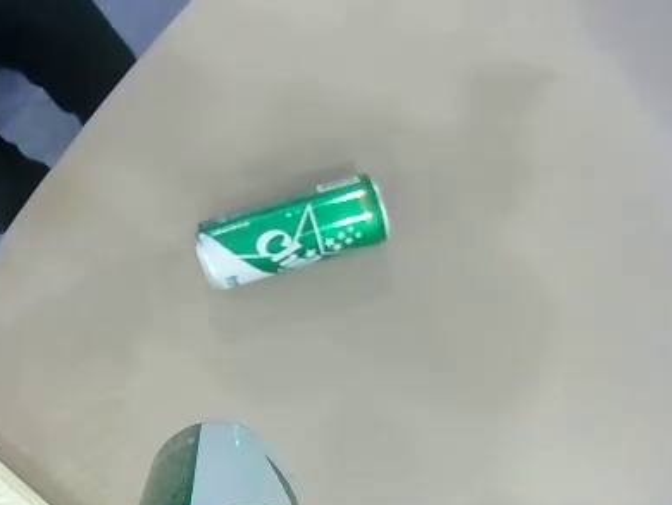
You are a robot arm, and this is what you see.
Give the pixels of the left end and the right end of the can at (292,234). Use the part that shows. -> (200,264) and (384,207)
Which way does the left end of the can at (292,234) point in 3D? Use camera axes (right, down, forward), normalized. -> (-0.95, 0.30, -0.08)
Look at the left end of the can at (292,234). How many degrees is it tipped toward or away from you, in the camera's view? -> 2 degrees toward
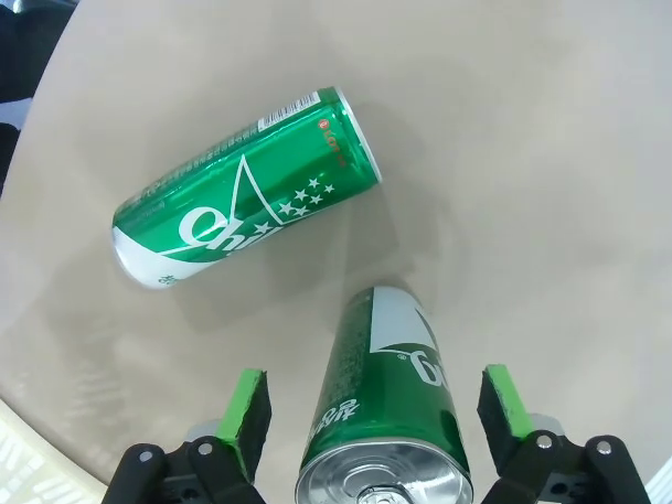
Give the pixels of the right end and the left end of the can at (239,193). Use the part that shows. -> (360,130) and (122,265)
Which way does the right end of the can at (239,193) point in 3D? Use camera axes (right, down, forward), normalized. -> (0.89, -0.43, -0.15)
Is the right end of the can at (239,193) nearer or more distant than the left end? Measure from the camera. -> Nearer
